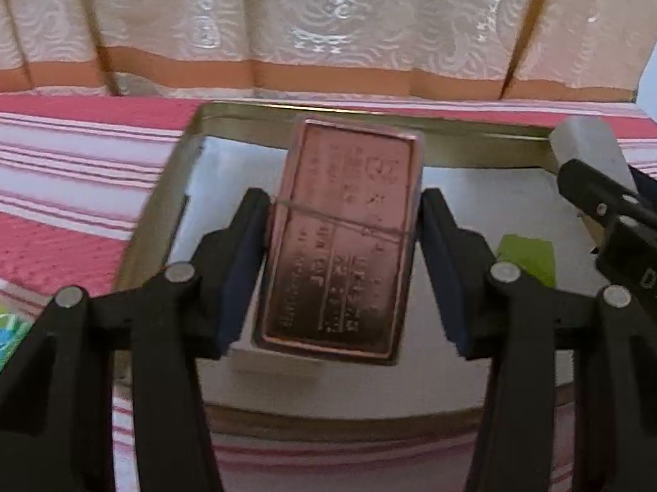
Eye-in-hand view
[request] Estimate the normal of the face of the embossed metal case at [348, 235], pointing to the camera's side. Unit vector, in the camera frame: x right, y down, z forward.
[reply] (0.03, -0.18, -0.98)
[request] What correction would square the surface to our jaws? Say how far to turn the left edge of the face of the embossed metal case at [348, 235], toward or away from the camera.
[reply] Turn it 3 deg away from the camera.
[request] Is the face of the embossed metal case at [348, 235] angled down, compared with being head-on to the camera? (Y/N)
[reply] N
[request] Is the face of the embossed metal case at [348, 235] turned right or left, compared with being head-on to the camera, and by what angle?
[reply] 5 deg right.
